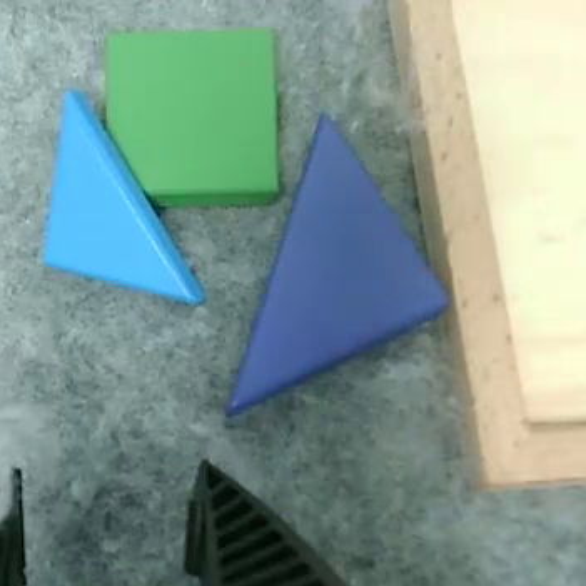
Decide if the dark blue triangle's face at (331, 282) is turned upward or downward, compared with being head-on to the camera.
Up.
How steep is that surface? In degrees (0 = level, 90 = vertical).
0 degrees.
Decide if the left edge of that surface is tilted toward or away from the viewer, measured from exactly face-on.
Toward.
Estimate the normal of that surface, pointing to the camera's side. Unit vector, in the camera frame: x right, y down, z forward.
[0.14, -0.36, -0.92]
